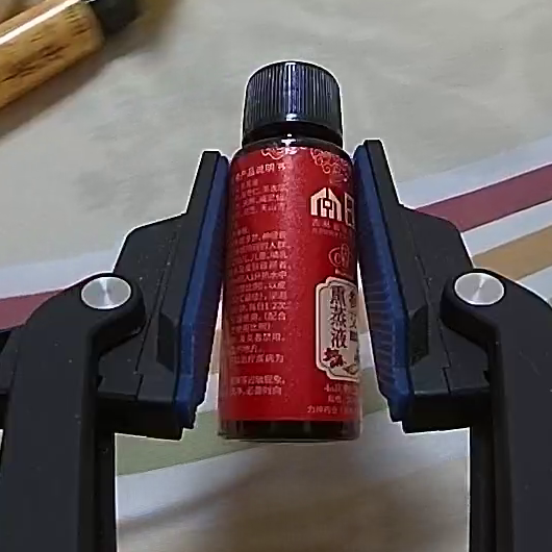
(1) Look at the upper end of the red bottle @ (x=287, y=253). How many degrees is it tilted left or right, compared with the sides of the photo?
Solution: 1 deg right.
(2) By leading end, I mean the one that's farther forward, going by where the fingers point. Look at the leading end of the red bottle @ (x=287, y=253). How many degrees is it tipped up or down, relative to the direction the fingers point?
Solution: 39 deg up.
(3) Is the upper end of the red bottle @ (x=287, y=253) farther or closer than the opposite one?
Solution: Farther.
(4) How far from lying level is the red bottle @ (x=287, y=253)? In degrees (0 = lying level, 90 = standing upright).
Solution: 11 deg.
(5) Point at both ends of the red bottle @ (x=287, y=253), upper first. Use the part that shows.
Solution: (x=290, y=62) and (x=284, y=441)
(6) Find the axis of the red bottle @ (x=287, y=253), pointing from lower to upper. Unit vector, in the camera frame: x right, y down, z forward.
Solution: x=0.02, y=-0.98, z=0.21
